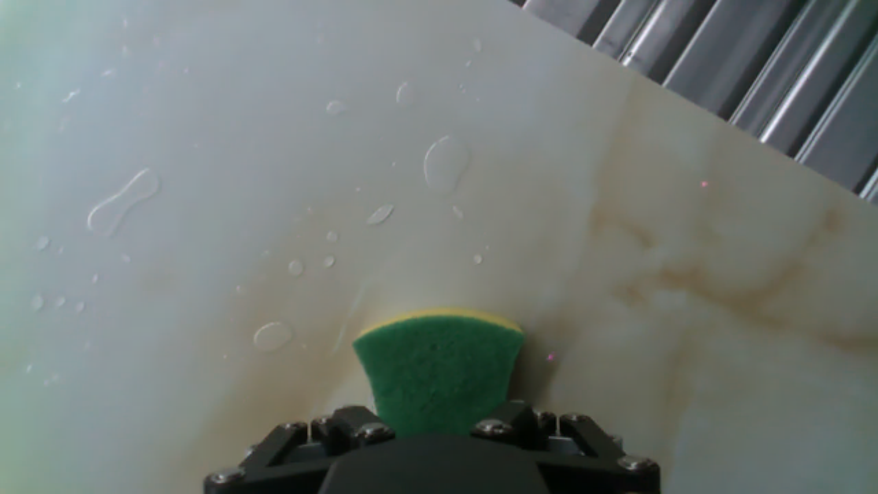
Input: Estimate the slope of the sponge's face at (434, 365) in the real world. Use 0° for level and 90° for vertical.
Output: 4°
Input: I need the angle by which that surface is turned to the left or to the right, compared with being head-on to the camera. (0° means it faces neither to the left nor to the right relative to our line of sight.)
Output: right by 2°
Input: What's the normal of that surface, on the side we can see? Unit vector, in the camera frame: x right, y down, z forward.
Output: (0.05, 0.02, -1.00)
